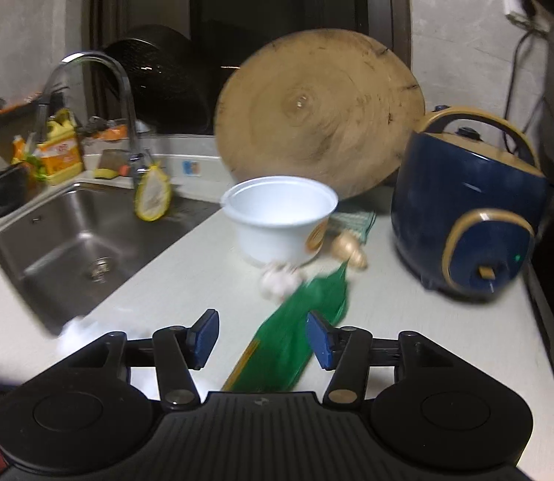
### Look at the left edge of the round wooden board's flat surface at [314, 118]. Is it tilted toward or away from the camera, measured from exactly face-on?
Away.

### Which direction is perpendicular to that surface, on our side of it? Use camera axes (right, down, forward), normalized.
(-0.49, 0.19, -0.85)

